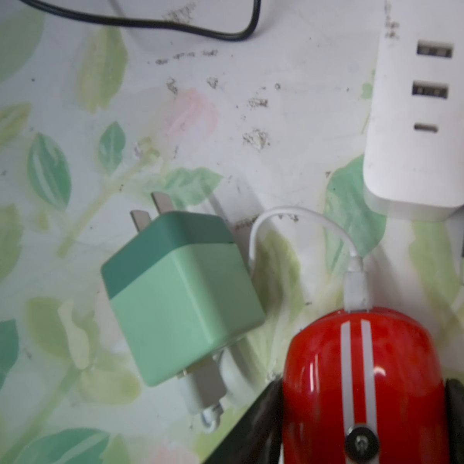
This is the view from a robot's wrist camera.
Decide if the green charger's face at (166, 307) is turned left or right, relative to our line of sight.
left
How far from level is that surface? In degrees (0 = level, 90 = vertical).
9°
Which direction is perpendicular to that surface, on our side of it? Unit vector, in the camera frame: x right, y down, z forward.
(-0.62, -0.06, -0.78)
